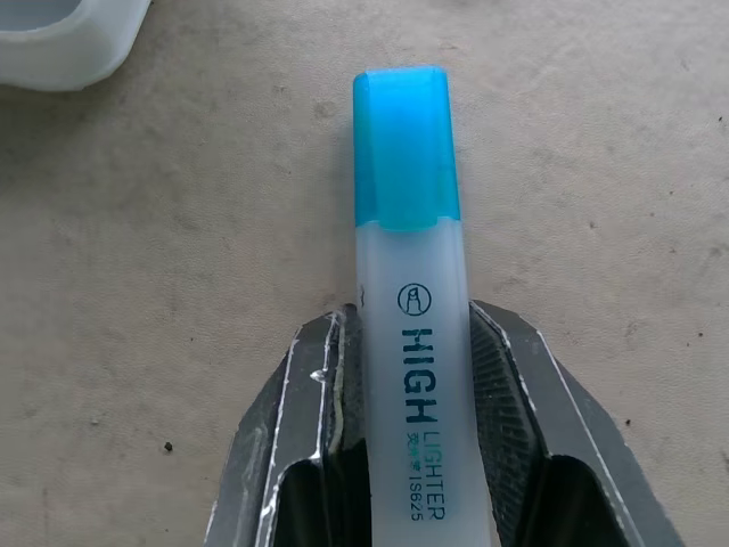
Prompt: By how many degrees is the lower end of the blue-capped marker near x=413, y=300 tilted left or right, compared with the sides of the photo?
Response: right by 4 degrees

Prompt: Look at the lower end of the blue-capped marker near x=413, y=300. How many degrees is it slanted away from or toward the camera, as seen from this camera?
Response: toward the camera by 6 degrees

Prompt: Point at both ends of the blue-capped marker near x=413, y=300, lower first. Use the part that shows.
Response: x=429, y=546 and x=396, y=68

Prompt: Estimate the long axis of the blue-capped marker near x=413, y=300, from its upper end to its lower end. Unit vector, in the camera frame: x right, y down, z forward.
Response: (0.05, 0.99, -0.14)

